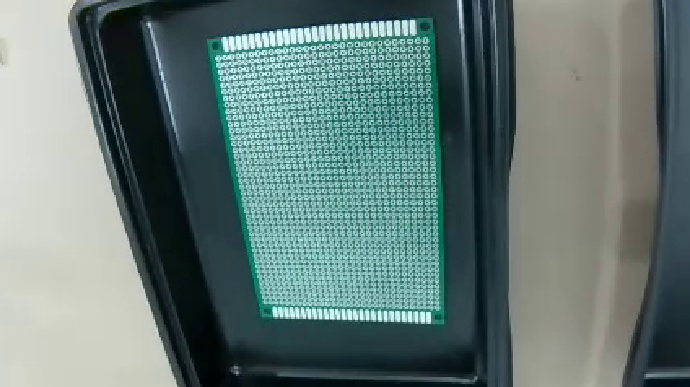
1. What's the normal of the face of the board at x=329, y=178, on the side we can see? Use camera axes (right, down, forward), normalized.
x=-0.20, y=0.38, z=-0.90
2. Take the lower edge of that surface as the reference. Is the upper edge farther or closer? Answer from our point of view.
closer
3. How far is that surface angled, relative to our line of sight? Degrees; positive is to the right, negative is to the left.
-14
